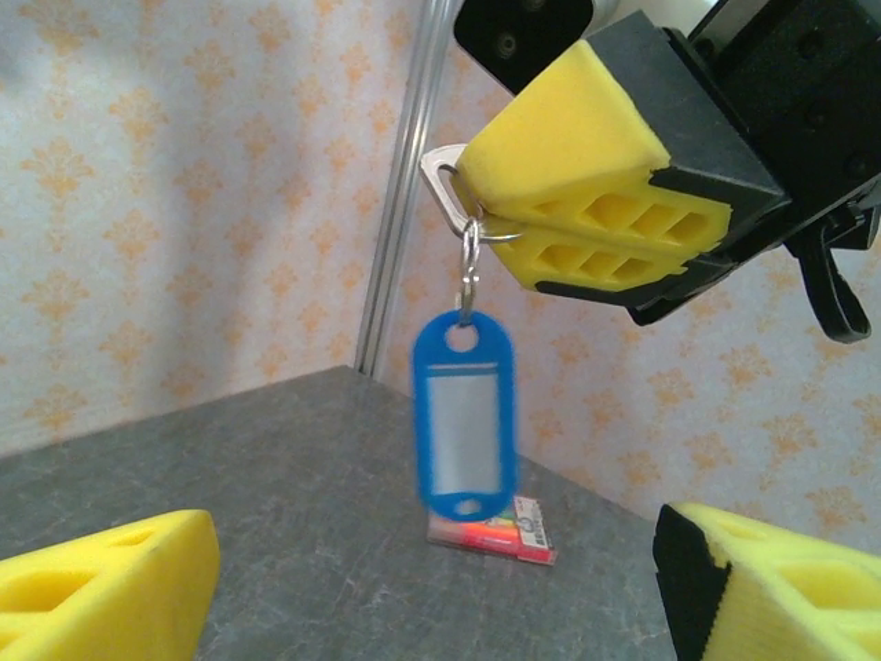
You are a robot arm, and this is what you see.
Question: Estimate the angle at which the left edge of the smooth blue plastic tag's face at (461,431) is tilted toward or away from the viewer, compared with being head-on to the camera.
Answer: toward the viewer by 2°

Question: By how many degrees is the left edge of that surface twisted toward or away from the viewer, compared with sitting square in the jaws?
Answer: 0°

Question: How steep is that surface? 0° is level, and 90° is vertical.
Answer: 76°

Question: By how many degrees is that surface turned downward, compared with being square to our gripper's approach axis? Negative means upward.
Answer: -23

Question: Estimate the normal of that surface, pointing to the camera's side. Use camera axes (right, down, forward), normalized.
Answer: (0.00, 0.05, -1.00)

